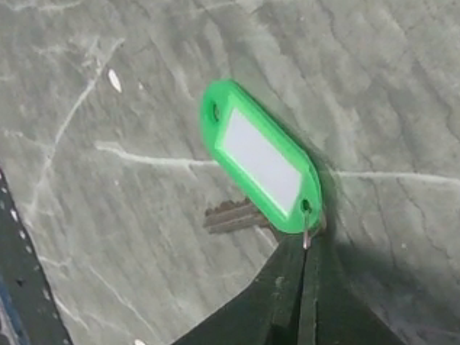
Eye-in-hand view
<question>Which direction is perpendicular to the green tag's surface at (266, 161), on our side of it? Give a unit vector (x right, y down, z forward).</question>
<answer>x=-0.76, y=0.19, z=-0.62</answer>
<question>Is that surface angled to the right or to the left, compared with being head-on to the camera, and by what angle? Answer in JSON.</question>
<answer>{"direction": "left", "degrees": 48}</answer>
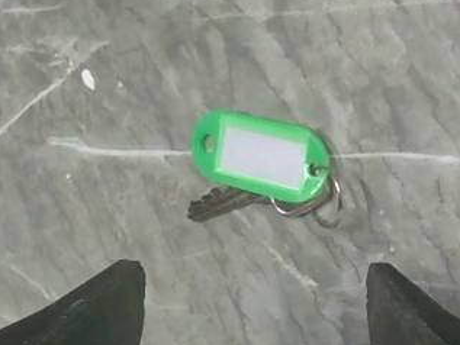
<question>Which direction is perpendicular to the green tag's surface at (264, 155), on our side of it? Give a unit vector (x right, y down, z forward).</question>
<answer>x=-0.59, y=0.07, z=-0.80</answer>
